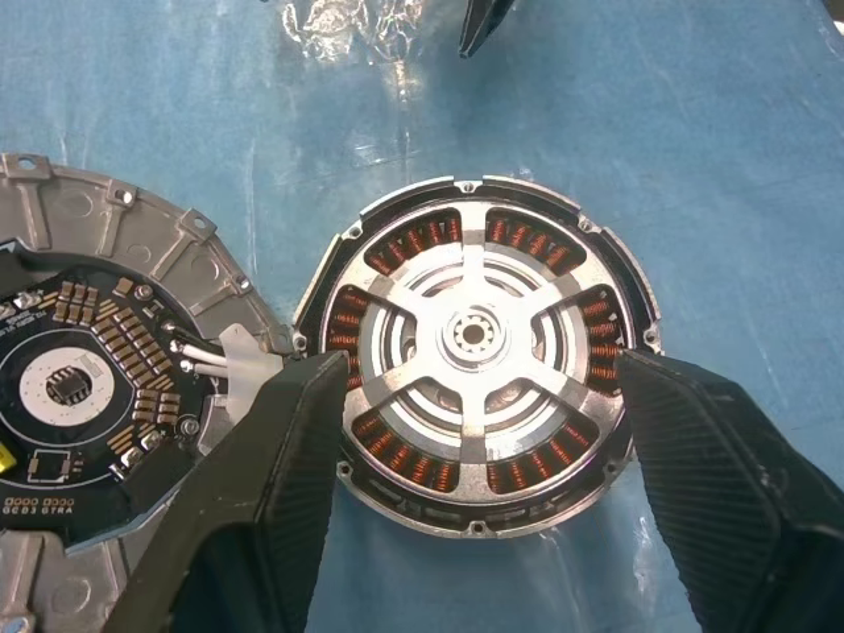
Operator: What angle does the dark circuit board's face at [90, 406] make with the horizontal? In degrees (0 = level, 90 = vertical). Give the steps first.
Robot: Normal (right, down, forward): (0.62, -0.26, -0.74)
Up: (-0.05, -0.31, -0.95)
Result: 41 deg.
